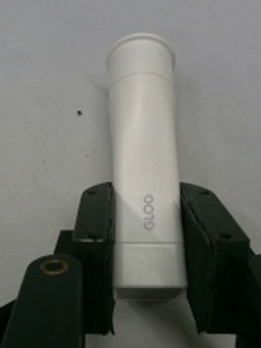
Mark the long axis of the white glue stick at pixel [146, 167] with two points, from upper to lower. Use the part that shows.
[139, 33] and [153, 296]
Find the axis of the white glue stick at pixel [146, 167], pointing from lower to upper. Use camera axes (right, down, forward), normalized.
(-0.03, -0.89, 0.46)
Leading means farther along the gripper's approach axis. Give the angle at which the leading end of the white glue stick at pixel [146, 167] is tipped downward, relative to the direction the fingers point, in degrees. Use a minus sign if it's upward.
-47
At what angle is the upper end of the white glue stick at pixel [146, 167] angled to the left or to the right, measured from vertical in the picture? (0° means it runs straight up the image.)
to the left by 3°
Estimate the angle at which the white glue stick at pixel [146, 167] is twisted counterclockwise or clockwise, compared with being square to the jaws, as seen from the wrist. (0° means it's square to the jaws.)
counterclockwise by 1°
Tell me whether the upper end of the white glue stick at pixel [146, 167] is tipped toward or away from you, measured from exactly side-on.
away from me
